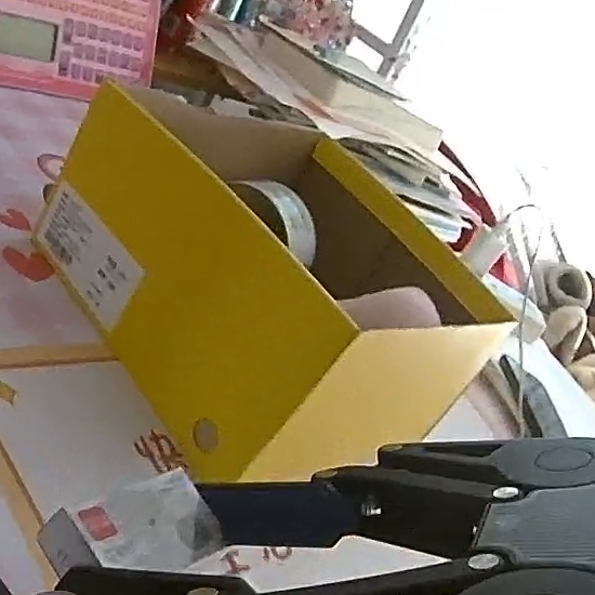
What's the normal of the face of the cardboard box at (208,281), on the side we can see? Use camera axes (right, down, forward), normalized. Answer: x=-0.56, y=0.00, z=-0.83
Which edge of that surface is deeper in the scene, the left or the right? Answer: The left edge.
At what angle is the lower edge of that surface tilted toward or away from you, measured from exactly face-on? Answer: 0°.
